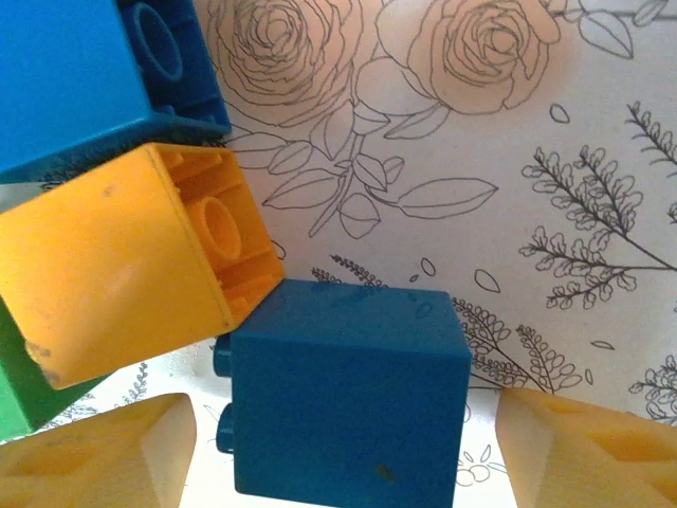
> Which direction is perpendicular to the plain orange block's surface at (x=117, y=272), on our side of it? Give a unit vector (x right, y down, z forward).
(-0.13, 0.23, -0.97)
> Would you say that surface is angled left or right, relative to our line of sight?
left
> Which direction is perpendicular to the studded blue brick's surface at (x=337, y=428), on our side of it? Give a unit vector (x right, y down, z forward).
(-0.14, 0.22, -0.97)
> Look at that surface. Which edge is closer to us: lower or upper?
upper
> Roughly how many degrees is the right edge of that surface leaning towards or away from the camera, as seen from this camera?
10 degrees towards
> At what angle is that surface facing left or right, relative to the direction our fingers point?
8 degrees left
